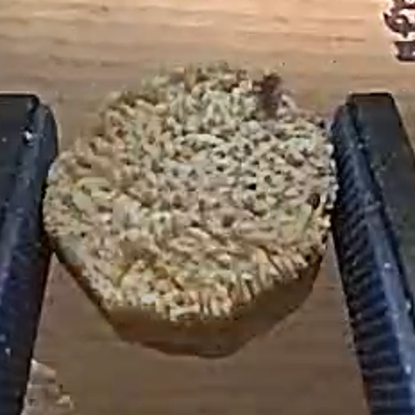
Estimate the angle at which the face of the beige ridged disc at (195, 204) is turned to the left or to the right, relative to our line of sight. right by 1 deg
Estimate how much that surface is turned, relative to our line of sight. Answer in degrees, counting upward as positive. 22
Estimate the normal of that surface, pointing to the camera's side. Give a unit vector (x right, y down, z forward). x=0.02, y=-0.38, z=-0.93
